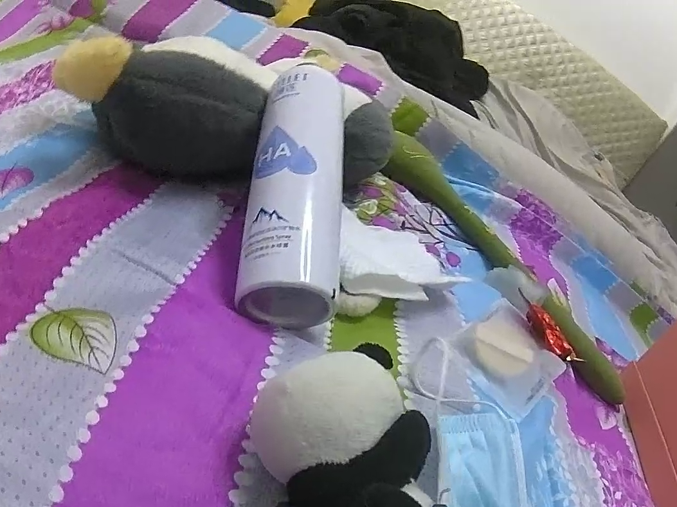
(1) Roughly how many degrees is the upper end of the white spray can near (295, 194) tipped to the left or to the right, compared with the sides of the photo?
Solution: to the right by 7 degrees
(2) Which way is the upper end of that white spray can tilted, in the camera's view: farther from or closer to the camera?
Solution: farther from the camera
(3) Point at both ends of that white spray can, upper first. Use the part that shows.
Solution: (315, 63) and (281, 328)
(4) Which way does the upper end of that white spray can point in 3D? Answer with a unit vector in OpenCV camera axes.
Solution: x=0.04, y=-0.84, z=0.54
